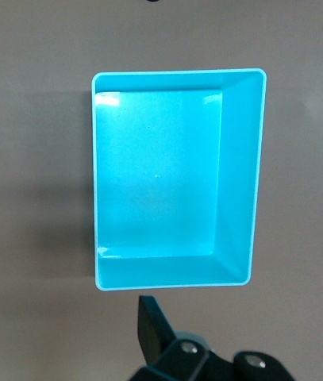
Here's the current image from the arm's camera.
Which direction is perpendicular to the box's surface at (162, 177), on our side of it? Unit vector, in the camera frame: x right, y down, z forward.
x=0.28, y=0.16, z=-0.95
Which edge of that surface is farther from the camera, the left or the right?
right
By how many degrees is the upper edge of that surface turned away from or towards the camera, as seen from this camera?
7 degrees towards
